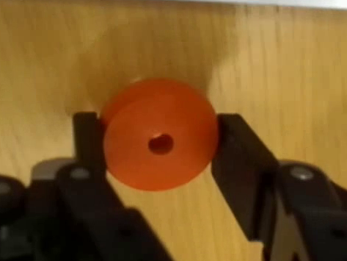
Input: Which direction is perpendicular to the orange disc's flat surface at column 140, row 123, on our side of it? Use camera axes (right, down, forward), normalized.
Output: [0.19, 0.48, -0.86]
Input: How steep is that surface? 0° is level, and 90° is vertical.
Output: 3°
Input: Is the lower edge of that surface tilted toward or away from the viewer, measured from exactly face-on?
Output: away
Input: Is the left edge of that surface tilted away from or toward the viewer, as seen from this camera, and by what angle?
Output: 9° toward
